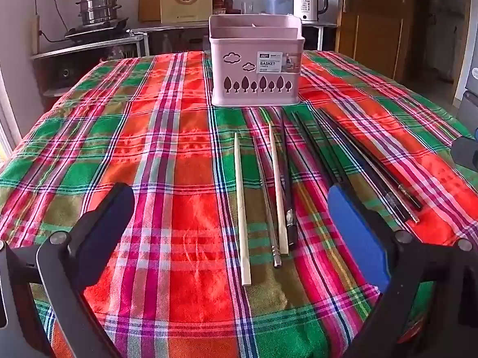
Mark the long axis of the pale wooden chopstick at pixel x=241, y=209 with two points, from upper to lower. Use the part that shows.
x=235, y=133 and x=246, y=285
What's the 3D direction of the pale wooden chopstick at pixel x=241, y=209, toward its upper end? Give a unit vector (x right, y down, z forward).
x=-0.05, y=-0.70, z=0.71
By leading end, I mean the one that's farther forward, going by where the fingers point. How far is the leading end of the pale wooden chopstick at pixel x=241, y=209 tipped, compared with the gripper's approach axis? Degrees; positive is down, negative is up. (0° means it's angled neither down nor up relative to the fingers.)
-14
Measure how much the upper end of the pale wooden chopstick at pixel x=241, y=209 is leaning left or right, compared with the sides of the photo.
4 degrees left
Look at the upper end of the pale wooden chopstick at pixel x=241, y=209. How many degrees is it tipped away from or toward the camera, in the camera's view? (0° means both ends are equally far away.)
43 degrees away
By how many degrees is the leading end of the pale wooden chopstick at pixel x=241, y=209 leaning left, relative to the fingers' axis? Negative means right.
1
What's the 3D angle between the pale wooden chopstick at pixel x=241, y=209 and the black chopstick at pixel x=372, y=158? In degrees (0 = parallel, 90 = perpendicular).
11 degrees
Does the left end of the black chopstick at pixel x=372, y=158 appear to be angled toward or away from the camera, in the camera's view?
Away
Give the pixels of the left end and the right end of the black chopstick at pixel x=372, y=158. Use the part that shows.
x=318, y=109 and x=421, y=210
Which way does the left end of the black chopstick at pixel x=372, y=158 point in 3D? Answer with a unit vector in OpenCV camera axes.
x=-0.24, y=-0.66, z=0.71
